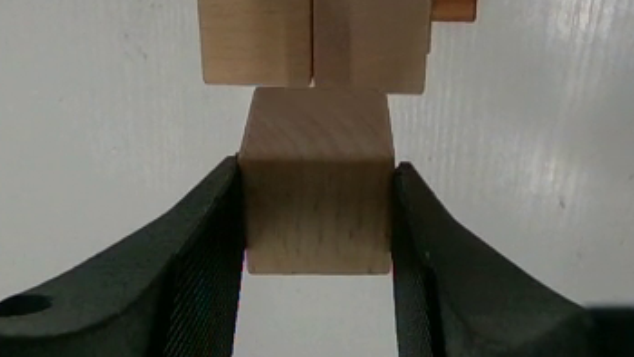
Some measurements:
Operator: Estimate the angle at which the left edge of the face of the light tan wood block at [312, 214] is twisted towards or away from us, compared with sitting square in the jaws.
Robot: 0°
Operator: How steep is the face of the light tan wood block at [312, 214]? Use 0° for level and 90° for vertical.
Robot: 3°
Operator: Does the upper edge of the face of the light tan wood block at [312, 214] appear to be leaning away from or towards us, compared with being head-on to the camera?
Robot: towards
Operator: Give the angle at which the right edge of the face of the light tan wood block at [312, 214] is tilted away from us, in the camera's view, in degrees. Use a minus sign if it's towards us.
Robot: -4
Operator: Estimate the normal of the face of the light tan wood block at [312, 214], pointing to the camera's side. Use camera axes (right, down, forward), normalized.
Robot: (-0.05, 0.53, -0.85)
